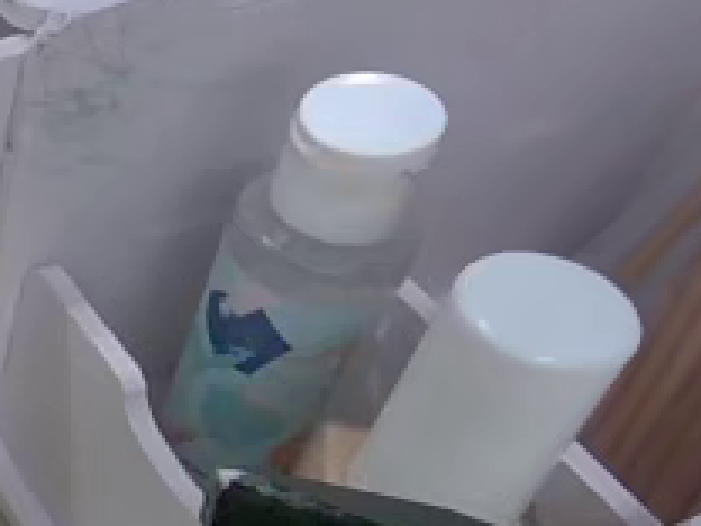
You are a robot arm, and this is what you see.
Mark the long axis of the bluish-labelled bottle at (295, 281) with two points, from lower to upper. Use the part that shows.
(206, 473) and (391, 75)

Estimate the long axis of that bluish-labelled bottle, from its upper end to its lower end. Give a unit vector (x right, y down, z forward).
[-0.34, 0.79, 0.51]

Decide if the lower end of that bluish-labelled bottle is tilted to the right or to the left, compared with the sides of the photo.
Left.

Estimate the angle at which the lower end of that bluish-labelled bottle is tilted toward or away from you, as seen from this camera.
33 degrees away.

